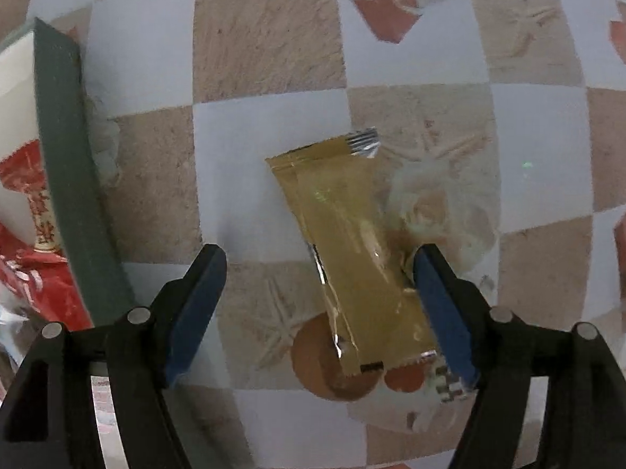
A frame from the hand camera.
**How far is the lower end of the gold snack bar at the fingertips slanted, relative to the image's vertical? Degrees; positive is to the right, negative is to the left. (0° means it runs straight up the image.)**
21

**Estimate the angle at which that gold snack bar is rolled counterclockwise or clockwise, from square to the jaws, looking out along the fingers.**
CCW by 22°

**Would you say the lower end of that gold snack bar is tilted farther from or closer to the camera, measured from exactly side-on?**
farther

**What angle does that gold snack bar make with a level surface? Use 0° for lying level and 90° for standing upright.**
3°

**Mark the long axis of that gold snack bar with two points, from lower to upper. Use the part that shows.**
(397, 369) and (310, 142)

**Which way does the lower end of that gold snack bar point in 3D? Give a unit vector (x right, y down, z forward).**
(0.36, 0.92, 0.14)

